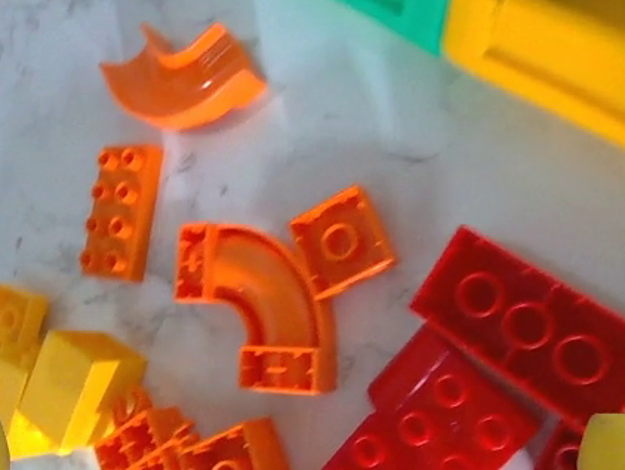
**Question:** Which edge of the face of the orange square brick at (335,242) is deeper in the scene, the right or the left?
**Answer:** Left

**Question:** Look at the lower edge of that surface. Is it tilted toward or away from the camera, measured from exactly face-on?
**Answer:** Toward

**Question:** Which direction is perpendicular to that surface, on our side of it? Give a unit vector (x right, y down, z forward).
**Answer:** x=-0.44, y=-0.20, z=-0.87

